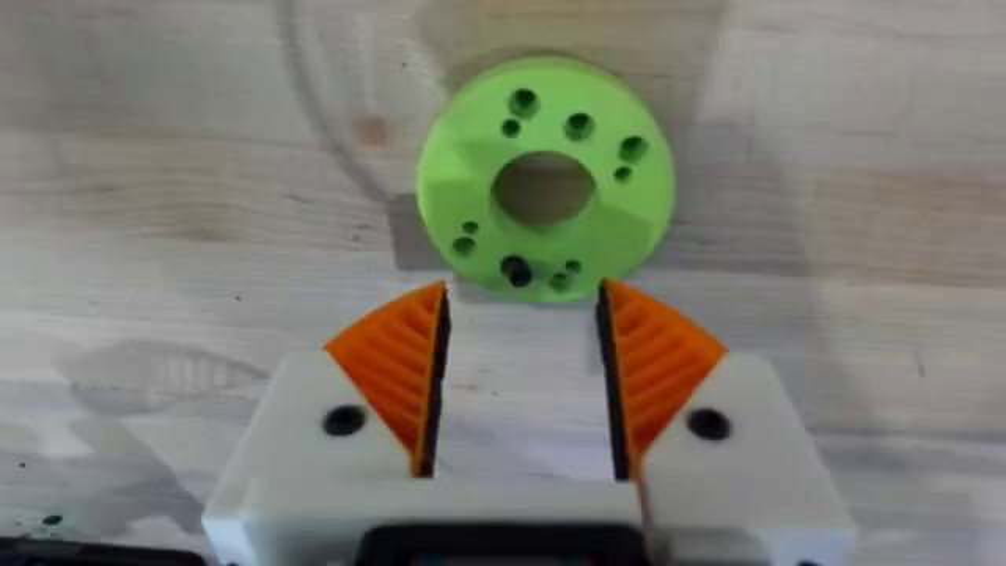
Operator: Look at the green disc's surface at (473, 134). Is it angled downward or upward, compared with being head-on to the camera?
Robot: Downward
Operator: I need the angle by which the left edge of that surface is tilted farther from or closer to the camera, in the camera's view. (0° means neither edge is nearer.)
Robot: Farther from the camera by 7°
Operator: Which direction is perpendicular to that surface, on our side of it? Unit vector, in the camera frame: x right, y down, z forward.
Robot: [-0.07, 0.56, -0.83]
